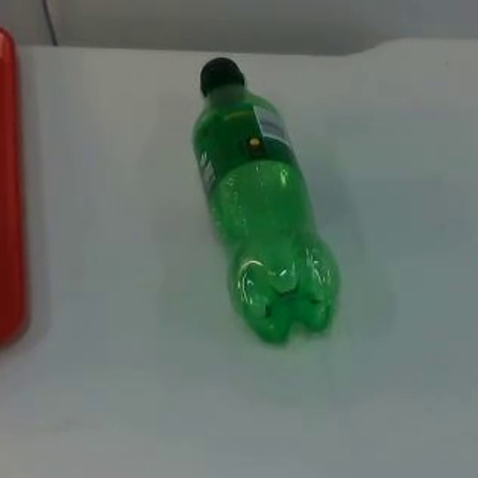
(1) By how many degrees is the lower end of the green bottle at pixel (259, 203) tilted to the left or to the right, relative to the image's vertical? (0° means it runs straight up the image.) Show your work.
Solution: Ends: lower (298, 337); upper (218, 58)
Result: to the right by 16 degrees
